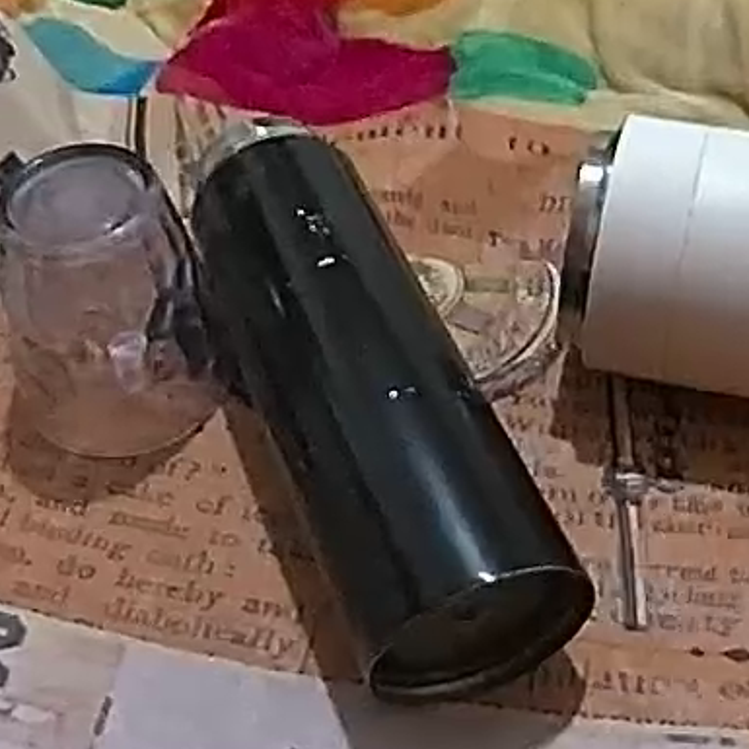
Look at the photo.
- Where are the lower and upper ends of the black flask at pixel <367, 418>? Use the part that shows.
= <515, 681> and <225, 151>
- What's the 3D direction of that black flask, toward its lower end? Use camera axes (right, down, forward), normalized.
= [0.38, 0.67, -0.64]
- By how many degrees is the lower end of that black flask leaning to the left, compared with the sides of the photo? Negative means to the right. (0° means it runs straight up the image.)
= -29
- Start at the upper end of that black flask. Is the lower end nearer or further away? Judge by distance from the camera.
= Nearer
